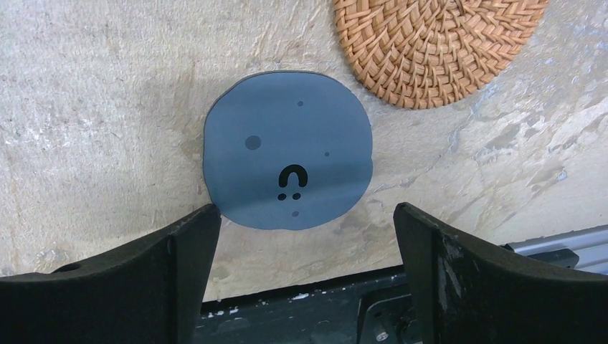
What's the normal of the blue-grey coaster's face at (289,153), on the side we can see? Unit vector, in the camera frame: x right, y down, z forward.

[0.25, 0.50, -0.83]

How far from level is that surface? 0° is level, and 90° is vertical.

0 deg.

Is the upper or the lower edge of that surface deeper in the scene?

The lower edge.

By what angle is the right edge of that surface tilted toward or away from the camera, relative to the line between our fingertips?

Away from the camera by 16 deg.

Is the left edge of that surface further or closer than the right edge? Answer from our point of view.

Closer.

